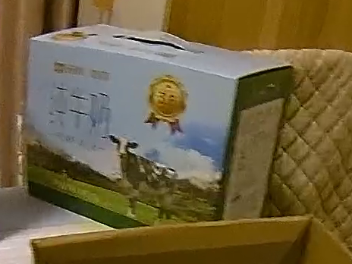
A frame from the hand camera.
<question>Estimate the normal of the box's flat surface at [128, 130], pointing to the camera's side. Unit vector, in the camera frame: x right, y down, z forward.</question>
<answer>x=-0.56, y=0.19, z=-0.81</answer>
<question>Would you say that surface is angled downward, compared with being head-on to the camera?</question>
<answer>yes</answer>
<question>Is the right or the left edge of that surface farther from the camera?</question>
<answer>left</answer>
